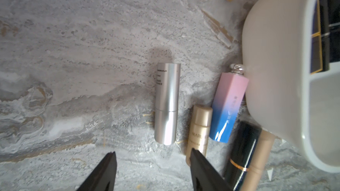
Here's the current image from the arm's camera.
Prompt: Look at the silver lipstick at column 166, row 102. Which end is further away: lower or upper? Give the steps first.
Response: Ends: lower column 163, row 145; upper column 169, row 62
Axis, upper to lower (right, down, forward): [-0.08, 0.98, 0.19]
Result: lower

